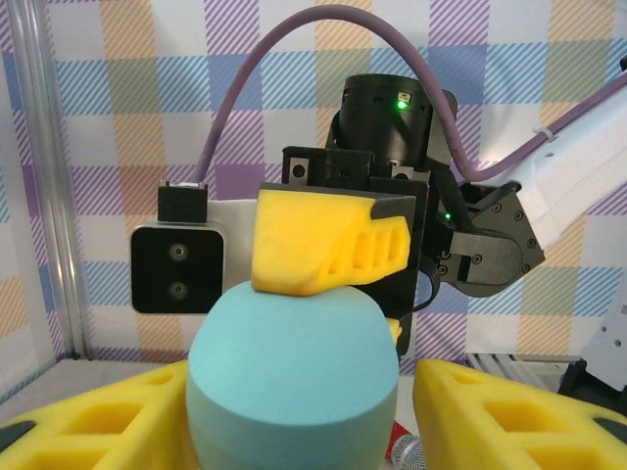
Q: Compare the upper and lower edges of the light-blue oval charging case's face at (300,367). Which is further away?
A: the upper edge
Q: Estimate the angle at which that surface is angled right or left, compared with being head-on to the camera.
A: right by 10°
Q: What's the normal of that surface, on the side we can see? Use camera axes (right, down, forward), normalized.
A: (0.13, -0.92, -0.36)
